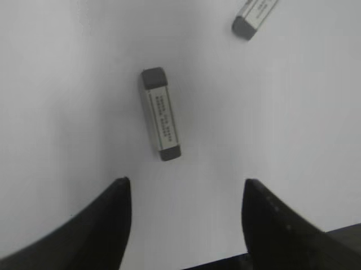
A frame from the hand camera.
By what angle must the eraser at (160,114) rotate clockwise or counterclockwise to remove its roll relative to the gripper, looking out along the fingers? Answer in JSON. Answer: {"turn": "CW", "degrees": 10}
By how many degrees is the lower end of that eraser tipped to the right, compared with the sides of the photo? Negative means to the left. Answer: 12
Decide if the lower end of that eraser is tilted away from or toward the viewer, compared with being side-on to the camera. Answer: away
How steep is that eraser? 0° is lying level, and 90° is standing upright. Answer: 1°
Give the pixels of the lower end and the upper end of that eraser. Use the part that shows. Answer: (170,159) and (151,68)
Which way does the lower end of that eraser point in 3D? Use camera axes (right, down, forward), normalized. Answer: [0.17, 0.92, 0.35]
